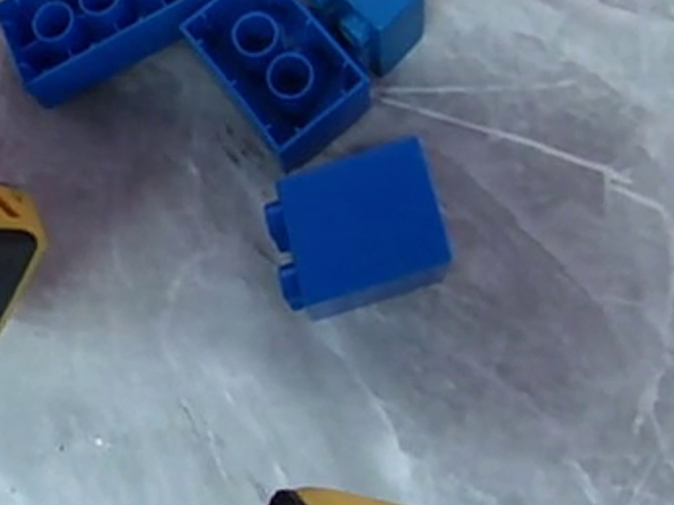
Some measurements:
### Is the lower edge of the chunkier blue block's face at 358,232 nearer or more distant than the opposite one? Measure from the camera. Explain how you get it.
Normal (right, down, forward): (-0.04, -0.18, -0.98)
Result: Nearer

